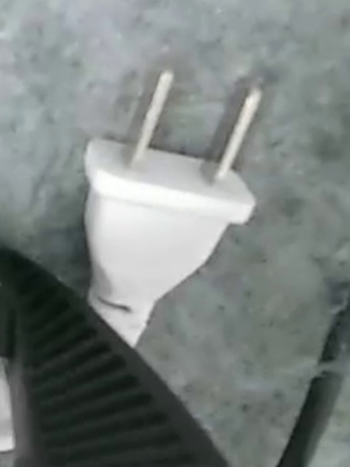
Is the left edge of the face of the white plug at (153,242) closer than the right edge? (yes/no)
Yes
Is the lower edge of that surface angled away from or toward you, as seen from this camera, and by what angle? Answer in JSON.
{"direction": "away", "degrees": 35}
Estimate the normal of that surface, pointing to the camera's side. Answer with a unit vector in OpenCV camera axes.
x=0.23, y=0.55, z=-0.80
